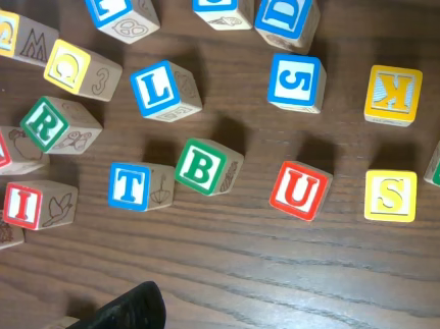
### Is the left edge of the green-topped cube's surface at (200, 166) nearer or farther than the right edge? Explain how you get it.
Normal (right, down, forward): [-0.43, 0.00, -0.90]
Result: Farther.

